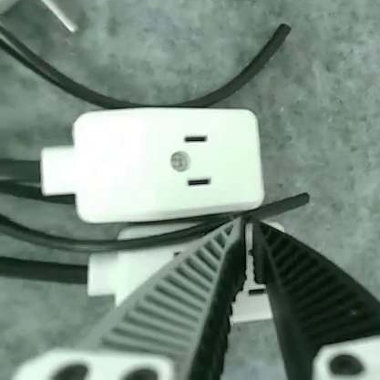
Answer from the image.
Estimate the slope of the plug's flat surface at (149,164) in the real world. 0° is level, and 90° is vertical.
7°
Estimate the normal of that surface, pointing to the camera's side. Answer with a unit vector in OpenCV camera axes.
x=0.19, y=0.02, z=-0.98
